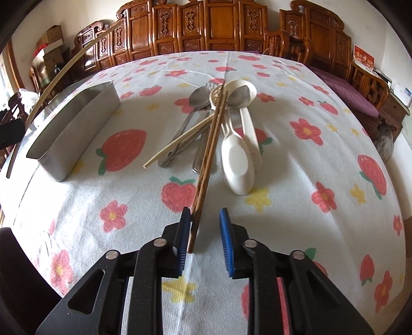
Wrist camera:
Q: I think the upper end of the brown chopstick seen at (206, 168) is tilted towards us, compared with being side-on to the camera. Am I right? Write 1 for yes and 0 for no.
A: 0
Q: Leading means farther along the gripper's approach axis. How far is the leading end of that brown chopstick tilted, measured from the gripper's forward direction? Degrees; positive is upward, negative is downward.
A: 47
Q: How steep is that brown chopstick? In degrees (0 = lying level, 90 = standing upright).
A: 6 deg
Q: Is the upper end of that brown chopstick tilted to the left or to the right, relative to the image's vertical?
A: right
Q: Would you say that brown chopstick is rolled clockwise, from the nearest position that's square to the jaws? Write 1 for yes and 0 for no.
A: 1
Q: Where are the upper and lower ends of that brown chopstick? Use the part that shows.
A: (225, 83) and (187, 253)
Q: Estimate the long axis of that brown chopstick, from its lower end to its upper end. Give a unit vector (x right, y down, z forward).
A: (0.19, -0.85, 0.50)
